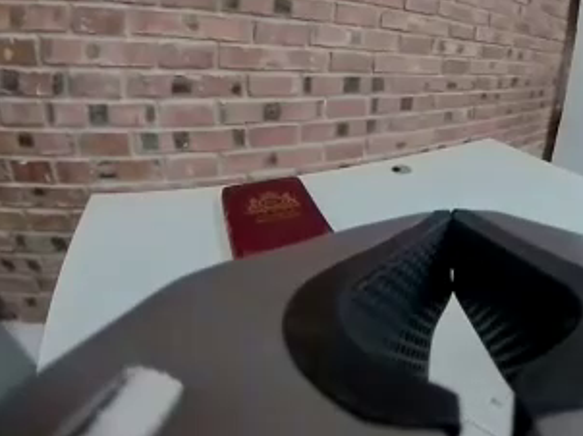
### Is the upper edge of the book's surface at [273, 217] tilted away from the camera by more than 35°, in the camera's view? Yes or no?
Yes.

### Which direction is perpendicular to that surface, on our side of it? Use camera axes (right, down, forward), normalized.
(-0.06, -0.79, -0.62)

